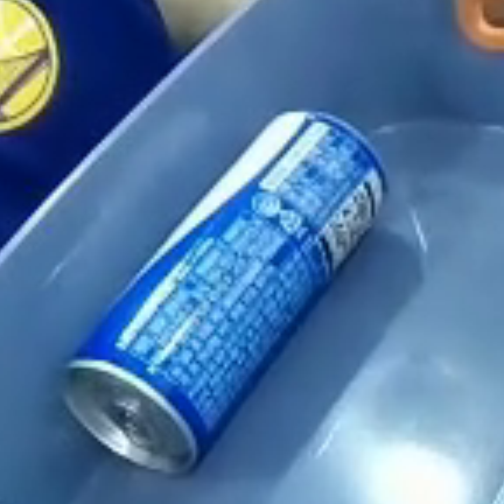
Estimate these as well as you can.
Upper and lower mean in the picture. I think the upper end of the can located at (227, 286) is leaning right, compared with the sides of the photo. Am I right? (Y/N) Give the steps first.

Ends: upper (356, 130); lower (106, 447)
Result: Y

